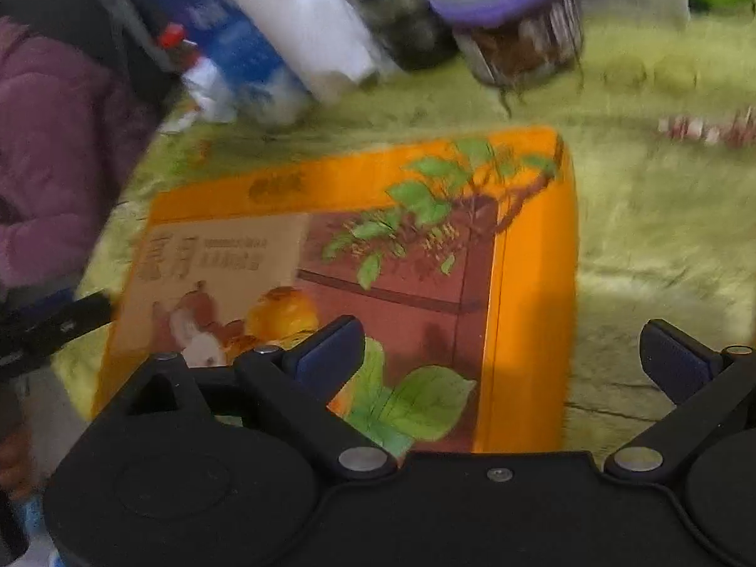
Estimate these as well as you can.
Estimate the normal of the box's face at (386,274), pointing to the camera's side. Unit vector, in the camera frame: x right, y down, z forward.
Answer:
x=-0.51, y=-0.36, z=-0.78
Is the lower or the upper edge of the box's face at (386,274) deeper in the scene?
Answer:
The upper edge.
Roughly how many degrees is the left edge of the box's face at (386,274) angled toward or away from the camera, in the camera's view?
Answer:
32 degrees away from the camera.
